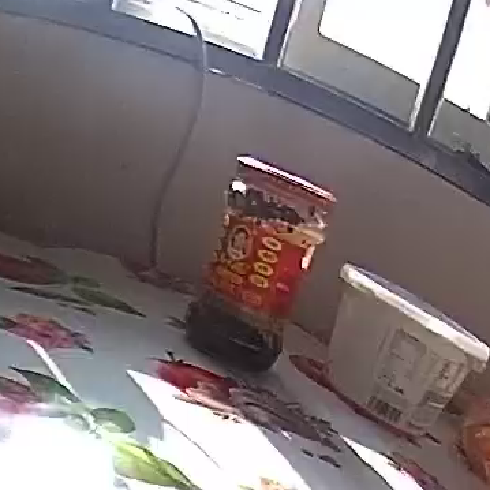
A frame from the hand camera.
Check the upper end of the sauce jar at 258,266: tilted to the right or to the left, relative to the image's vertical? to the right
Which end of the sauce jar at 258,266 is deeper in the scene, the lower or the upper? the lower end
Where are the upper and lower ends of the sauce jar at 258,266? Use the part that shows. 288,172 and 224,360
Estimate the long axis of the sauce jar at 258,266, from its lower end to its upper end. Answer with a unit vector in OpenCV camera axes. x=0.35, y=-0.93, z=-0.13
